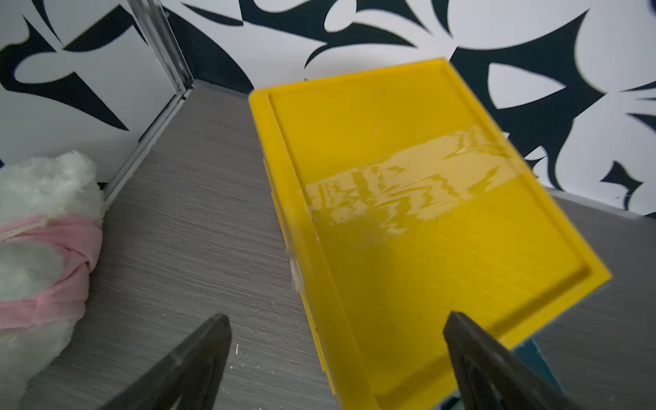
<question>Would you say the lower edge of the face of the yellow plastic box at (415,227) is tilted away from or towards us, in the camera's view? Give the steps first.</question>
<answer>Normal (right, down, forward): [0.11, -0.40, -0.91]
Result: Towards.</answer>
